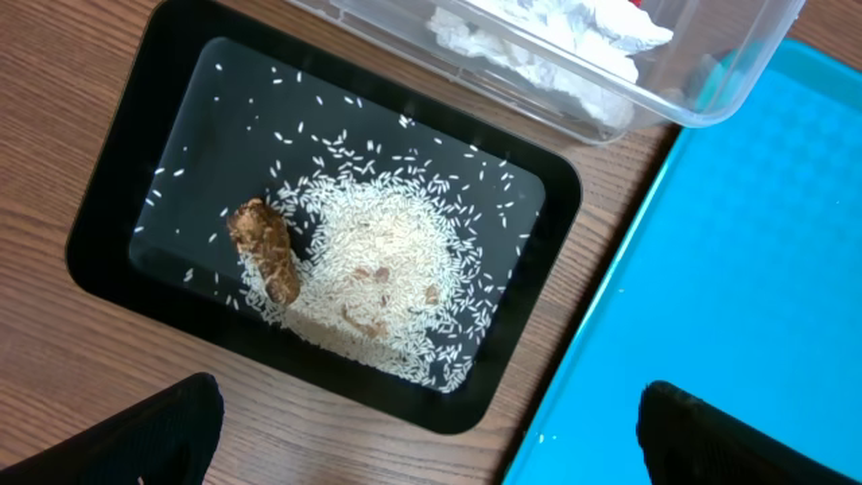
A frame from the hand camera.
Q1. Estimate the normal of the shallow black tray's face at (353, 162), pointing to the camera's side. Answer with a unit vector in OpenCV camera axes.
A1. [0.03, 0.09, -1.00]

